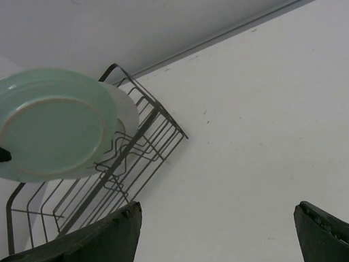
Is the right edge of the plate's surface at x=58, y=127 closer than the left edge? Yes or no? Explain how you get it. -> Normal (right, down, forward): [0.58, 0.51, -0.63]
Result: No
